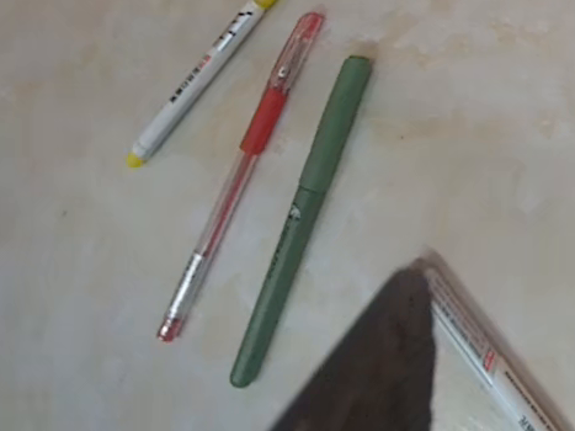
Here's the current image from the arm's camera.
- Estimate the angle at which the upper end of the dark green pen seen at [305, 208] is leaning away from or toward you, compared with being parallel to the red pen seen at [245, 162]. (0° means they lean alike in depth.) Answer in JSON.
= {"direction": "away", "degrees": 2}
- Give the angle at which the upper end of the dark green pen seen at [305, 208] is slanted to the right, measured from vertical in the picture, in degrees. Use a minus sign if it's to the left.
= 20
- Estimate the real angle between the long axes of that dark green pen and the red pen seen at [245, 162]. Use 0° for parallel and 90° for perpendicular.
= 4°
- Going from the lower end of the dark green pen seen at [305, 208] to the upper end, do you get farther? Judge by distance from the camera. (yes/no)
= no
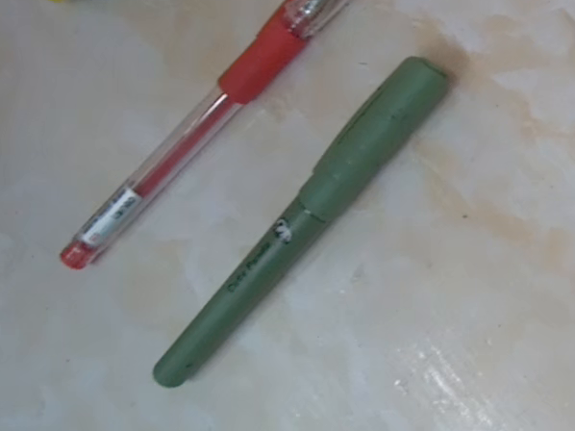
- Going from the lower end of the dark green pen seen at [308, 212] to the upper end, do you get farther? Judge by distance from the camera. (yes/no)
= no
